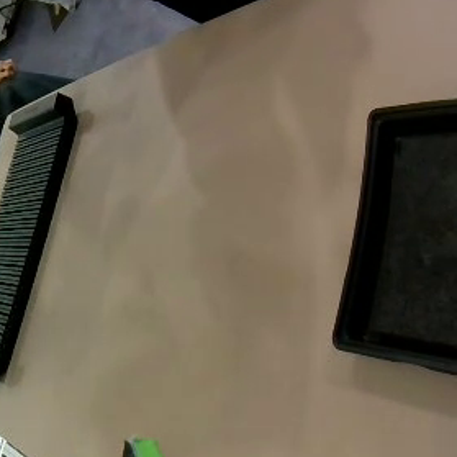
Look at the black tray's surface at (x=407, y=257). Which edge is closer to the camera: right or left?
the right edge
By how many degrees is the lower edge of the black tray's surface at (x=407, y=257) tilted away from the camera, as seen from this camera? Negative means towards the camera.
-20
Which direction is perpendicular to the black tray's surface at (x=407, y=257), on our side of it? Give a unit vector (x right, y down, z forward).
[-0.64, -0.33, -0.69]
